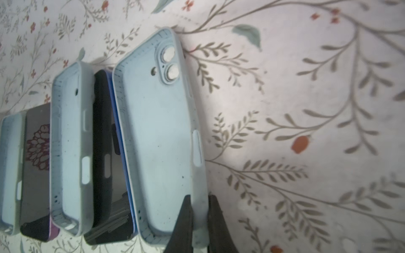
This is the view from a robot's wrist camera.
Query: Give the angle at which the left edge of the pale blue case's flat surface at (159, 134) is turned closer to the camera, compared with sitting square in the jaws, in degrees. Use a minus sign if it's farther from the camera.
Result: -23
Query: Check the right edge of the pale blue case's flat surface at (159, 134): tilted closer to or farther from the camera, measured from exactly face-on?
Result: Closer to the camera
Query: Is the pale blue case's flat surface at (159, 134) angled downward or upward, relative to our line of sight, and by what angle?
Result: 1 degree upward
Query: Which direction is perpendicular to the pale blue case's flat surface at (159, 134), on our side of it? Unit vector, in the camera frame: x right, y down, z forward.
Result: [-0.38, -0.06, -0.92]
